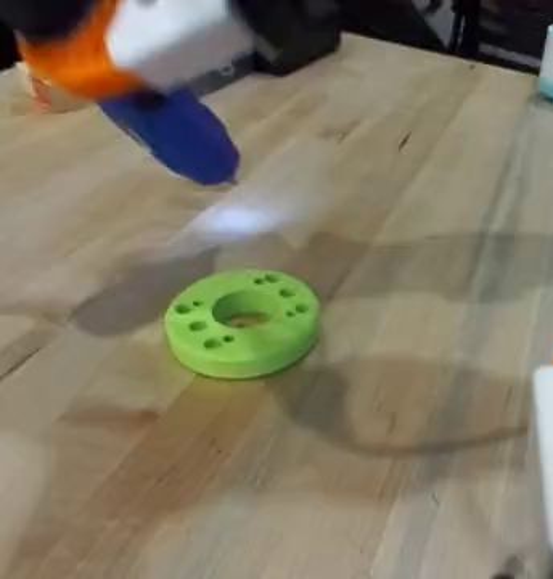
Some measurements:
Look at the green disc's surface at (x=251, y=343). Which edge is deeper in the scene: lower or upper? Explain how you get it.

Normal (right, down, forward): (-0.06, -0.78, -0.62)
Result: the upper edge

